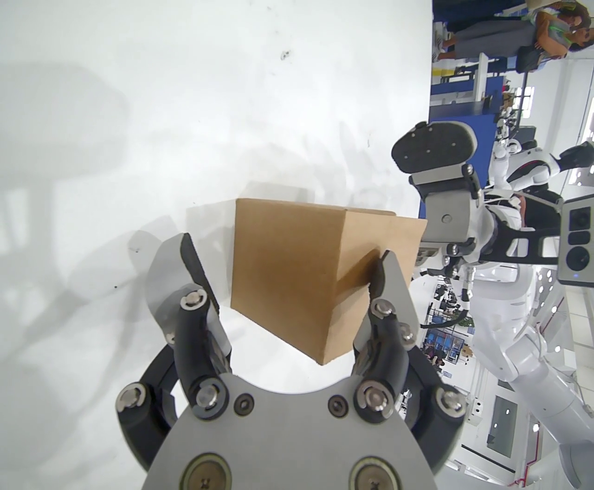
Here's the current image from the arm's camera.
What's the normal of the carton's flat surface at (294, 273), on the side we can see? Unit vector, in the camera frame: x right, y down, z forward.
[-0.61, 0.09, -0.79]
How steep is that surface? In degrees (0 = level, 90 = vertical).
88°
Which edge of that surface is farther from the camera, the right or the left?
left
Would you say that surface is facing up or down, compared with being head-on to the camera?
down
